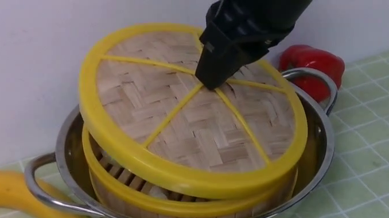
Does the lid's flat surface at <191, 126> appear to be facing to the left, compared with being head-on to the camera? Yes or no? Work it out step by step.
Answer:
Normal (right, down, forward): x=0.24, y=-0.67, z=-0.70
Result: No
